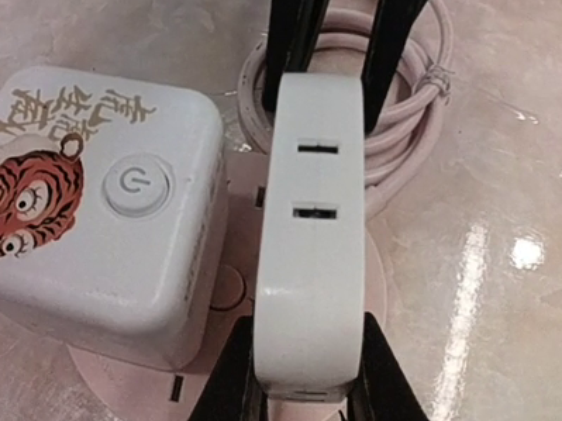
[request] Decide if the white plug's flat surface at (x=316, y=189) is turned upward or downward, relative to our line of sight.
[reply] up
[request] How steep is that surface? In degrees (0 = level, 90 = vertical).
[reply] 4°
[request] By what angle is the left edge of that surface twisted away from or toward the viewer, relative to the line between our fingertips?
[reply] toward by 2°
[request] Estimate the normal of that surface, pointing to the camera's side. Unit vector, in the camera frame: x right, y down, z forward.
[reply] [-0.02, -0.44, -0.90]
